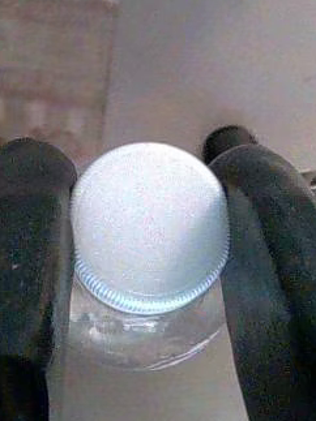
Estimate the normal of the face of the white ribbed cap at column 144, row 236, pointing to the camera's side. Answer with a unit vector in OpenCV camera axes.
[0.17, -0.06, -0.98]
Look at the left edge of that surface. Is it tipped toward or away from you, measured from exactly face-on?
Toward
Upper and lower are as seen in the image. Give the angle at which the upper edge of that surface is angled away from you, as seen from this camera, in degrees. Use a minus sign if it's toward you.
1
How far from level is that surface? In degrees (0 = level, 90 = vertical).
23 deg
